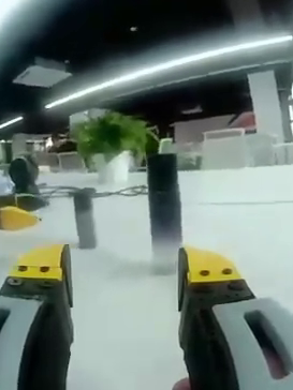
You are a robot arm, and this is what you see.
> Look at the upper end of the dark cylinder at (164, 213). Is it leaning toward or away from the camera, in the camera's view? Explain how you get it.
Ends: upper (161, 154); lower (166, 271)
Axis, lower to upper (right, down, forward): (-0.06, -0.98, -0.19)
Result: Toward the camera
